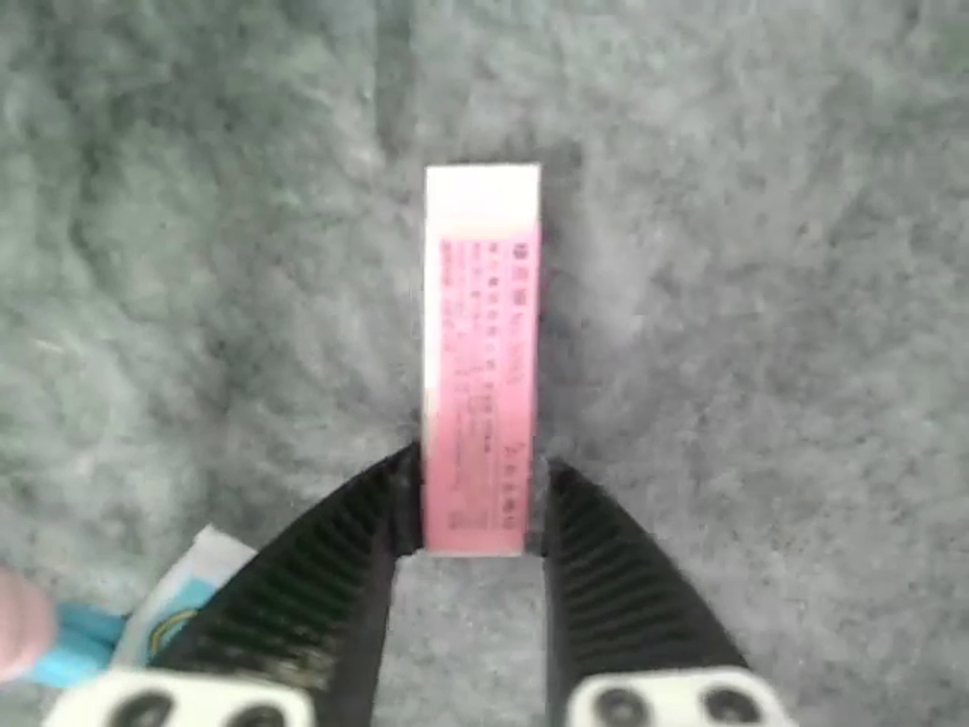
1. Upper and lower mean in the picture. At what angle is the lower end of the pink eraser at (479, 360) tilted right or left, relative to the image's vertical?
0 deg
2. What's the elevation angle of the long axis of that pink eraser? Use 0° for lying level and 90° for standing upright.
0 deg
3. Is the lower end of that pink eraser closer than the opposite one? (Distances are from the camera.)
no
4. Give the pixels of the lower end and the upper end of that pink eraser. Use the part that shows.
(477, 555) and (480, 164)
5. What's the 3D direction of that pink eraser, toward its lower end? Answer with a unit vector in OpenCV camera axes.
(-0.01, 0.95, 0.30)
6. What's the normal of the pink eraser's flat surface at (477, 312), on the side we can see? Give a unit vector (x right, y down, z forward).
(-0.07, 0.31, -0.95)
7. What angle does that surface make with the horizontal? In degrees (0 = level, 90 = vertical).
4 deg
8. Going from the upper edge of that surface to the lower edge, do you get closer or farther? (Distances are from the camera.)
farther
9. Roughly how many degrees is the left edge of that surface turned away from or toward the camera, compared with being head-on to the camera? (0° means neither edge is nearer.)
away from the camera by 5 deg
